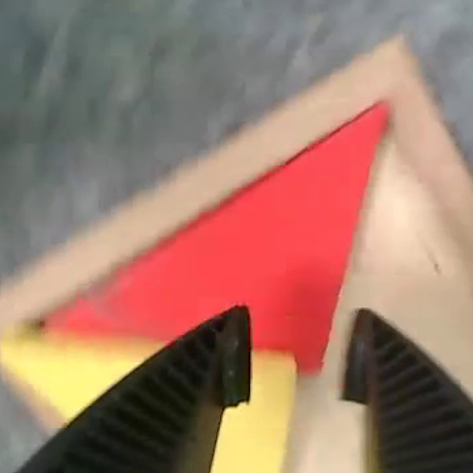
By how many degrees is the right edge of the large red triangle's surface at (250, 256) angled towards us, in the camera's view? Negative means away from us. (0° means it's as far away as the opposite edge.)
-1

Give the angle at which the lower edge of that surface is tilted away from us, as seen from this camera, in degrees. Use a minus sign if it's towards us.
17

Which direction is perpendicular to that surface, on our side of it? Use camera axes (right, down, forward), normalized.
[0.00, 0.27, -0.96]

